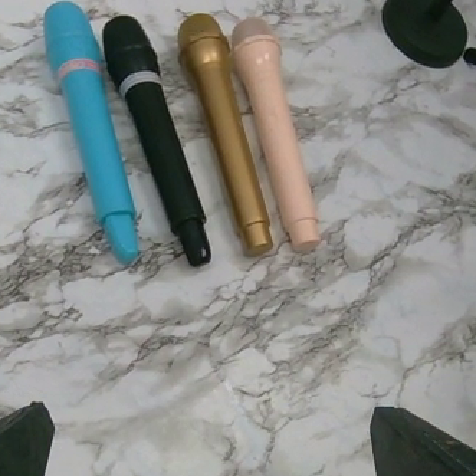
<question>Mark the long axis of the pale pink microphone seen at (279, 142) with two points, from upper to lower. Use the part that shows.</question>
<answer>(246, 20) and (308, 250)</answer>
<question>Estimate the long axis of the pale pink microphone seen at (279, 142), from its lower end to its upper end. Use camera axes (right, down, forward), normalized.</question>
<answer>(-0.23, -0.90, 0.36)</answer>
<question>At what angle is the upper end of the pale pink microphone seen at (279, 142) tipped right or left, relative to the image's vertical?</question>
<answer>Left by 15°.</answer>
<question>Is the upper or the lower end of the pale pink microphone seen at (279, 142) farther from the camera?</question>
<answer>The upper end.</answer>
